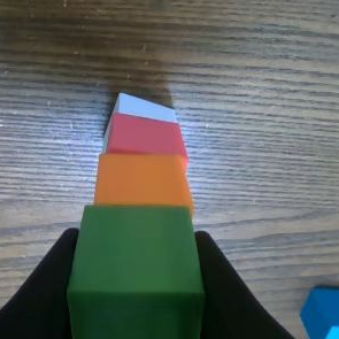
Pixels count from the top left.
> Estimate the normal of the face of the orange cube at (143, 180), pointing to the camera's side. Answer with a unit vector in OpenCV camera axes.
x=0.04, y=-0.81, z=-0.58
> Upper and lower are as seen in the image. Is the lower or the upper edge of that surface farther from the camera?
the upper edge
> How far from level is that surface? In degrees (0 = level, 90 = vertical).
86°
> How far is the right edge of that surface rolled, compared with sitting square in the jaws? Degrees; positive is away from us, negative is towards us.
-2
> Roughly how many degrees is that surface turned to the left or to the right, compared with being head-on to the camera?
0°
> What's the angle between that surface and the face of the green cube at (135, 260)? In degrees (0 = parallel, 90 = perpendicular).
3°
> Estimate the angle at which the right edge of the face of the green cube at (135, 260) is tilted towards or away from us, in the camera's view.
away from us by 3°
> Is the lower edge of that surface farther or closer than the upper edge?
closer
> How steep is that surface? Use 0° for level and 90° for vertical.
84°
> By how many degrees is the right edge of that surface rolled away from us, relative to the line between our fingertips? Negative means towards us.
1
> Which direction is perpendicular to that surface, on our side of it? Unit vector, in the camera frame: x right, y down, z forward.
x=0.09, y=-0.80, z=-0.59
